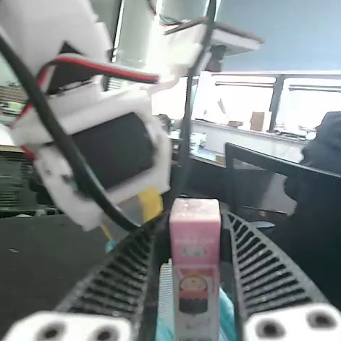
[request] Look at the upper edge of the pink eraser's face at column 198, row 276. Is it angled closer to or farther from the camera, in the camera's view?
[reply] closer
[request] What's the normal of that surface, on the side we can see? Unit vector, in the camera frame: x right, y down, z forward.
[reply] [0.02, 0.32, -0.95]
